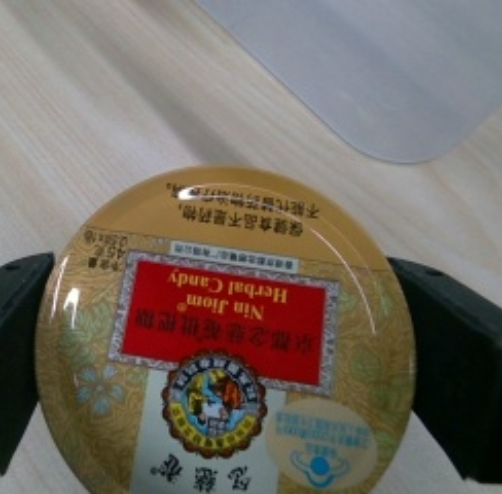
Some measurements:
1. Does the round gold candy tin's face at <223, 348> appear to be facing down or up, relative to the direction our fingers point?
Up
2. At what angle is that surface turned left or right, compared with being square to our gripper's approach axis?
2° left
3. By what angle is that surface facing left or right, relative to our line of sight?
5° right
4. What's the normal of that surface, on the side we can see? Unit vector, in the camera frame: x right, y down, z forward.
x=0.14, y=-0.21, z=-0.97
